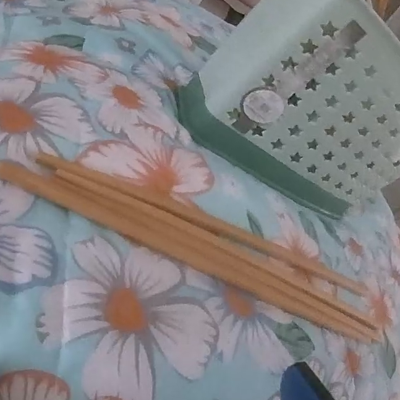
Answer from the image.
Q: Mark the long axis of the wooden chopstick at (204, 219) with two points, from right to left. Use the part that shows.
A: (366, 294) and (37, 154)
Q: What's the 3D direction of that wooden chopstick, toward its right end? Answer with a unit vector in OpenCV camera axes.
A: (0.80, 0.35, 0.49)
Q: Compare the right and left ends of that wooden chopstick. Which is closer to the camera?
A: left
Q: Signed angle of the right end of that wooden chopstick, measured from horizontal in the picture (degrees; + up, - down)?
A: -23
